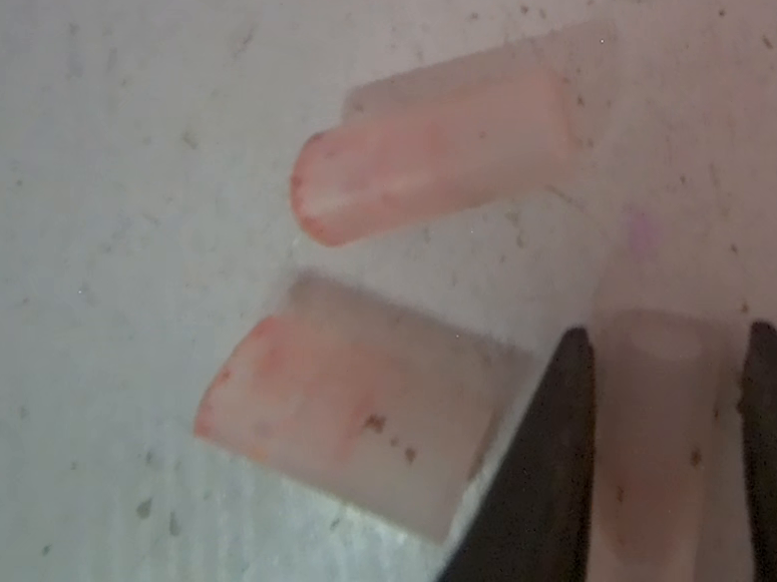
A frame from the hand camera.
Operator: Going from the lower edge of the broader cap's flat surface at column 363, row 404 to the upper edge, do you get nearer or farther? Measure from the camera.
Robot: Nearer
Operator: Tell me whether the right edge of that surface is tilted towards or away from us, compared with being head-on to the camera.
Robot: Towards
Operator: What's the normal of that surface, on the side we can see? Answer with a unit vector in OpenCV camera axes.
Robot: (-0.35, 0.33, -0.88)
